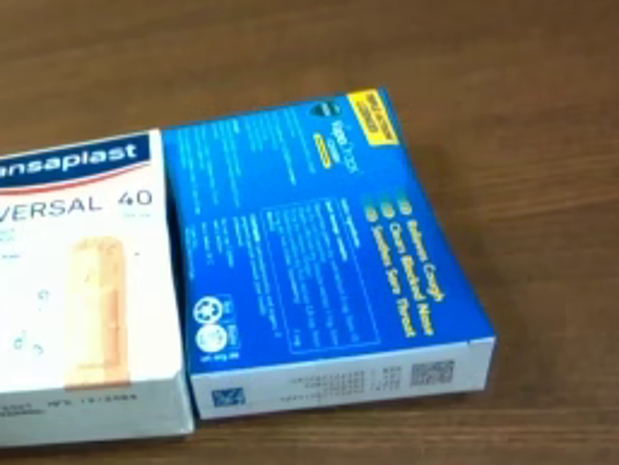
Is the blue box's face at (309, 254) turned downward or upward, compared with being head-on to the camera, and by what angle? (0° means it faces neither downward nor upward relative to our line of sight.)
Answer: up by 39 deg
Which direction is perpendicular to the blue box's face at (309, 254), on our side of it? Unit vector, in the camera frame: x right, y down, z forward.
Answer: x=-0.01, y=-0.66, z=-0.75
